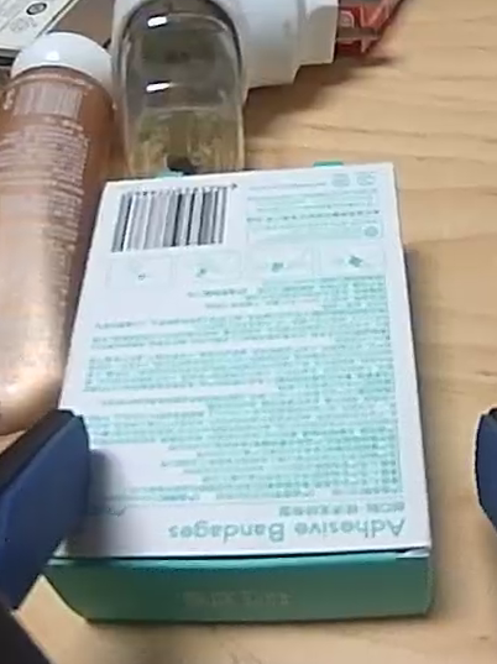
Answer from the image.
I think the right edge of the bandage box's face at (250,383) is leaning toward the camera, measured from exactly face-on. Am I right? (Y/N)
Y
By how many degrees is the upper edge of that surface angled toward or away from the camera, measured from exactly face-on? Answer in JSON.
{"direction": "away", "degrees": 36}
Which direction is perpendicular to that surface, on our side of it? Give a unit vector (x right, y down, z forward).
(-0.14, -0.62, -0.77)
